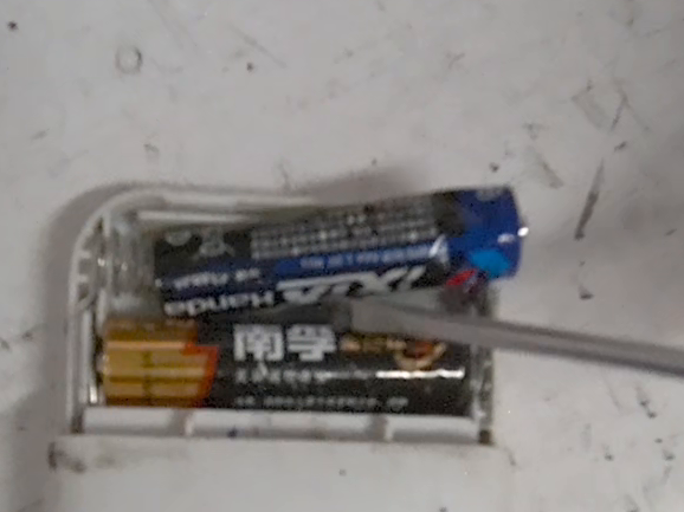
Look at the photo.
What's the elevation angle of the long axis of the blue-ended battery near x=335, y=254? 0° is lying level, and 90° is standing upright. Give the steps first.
Ends: right x=525, y=224; left x=154, y=283
Axis, left to right (right, down, forward): x=0.99, y=-0.13, z=0.11
Up: x=0.25, y=-0.27, z=-0.93
Result: 10 deg

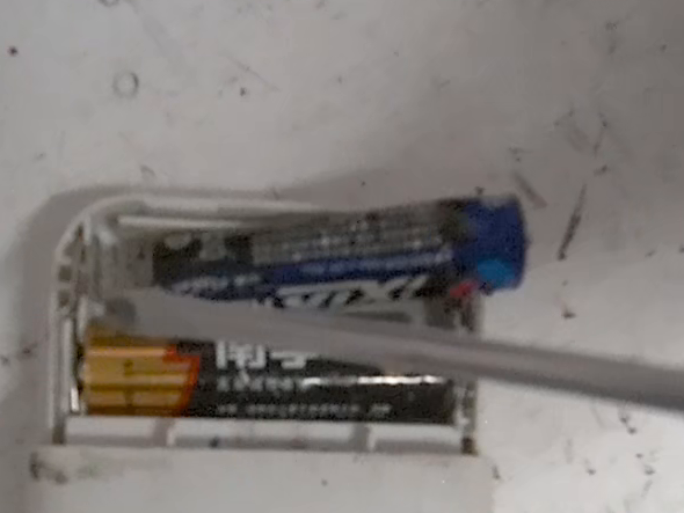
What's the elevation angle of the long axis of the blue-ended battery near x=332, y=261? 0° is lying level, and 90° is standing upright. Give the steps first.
Ends: right x=525, y=251; left x=149, y=271
Axis, left to right (right, down, forward): x=1.00, y=-0.04, z=0.02
Up: x=0.28, y=-0.29, z=-0.92
Result: 15 deg

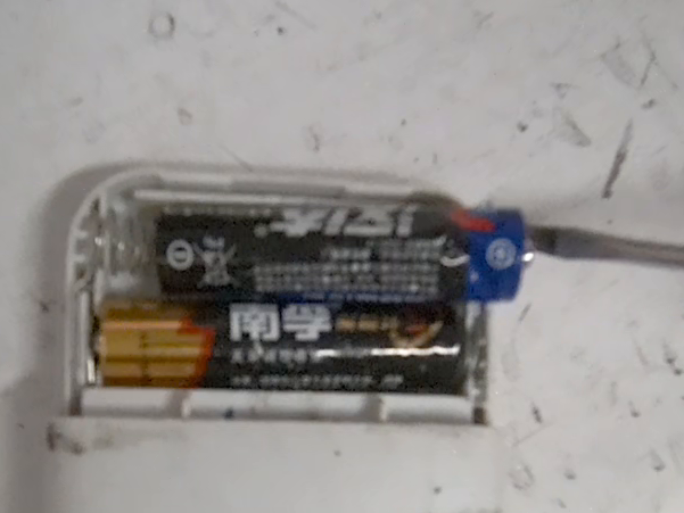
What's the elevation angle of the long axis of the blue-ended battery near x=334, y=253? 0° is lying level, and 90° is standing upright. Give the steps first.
Ends: left x=149, y=249; right x=526, y=256
Axis, right to left (right, down, forward): x=-0.99, y=-0.03, z=-0.15
Up: x=0.23, y=-0.23, z=-0.94
Result: 5 deg

